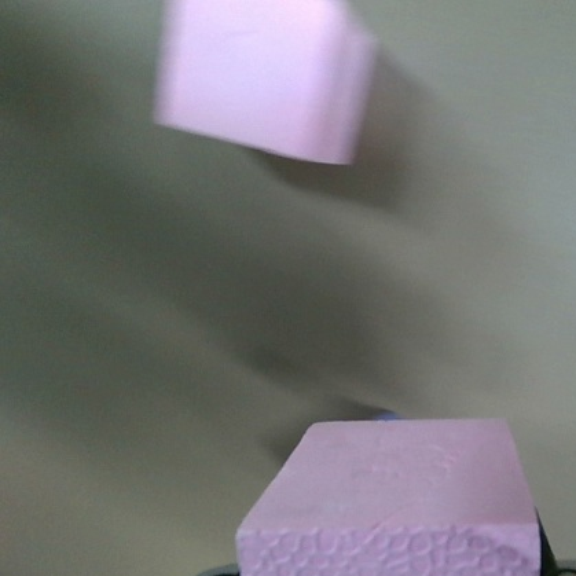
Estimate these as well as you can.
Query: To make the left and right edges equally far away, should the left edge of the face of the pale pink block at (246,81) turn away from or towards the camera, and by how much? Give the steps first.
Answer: Normal (right, down, forward): (-0.36, 0.18, -0.92)
Result: Turn it 24 degrees towards the camera.
